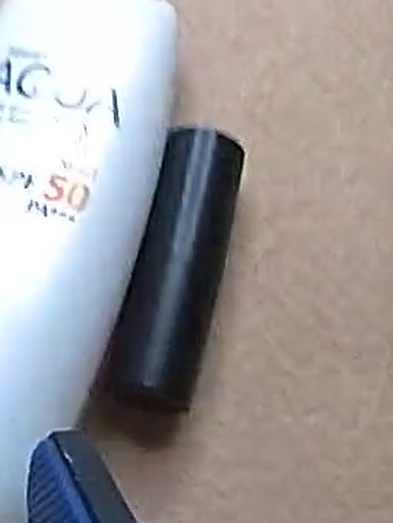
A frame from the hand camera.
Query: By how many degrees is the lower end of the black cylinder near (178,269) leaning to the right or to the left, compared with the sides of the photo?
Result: Left by 16 deg
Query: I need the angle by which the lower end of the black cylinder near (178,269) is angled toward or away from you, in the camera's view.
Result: Toward by 20 deg
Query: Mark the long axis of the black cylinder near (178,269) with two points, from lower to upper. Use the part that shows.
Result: (135,408) and (214,128)
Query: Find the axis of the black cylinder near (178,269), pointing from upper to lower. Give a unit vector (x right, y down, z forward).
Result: x=-0.25, y=0.90, z=-0.35
